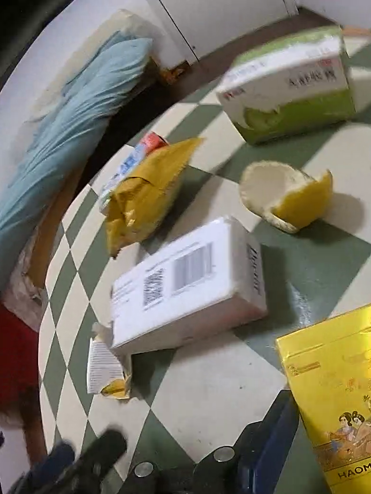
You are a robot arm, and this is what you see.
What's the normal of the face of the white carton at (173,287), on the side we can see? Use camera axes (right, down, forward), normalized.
(-0.64, -0.41, -0.65)
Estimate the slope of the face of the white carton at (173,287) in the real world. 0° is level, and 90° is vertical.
2°
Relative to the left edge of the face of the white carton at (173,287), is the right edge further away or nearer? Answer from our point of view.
Nearer
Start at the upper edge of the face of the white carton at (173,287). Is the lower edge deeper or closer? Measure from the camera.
Closer
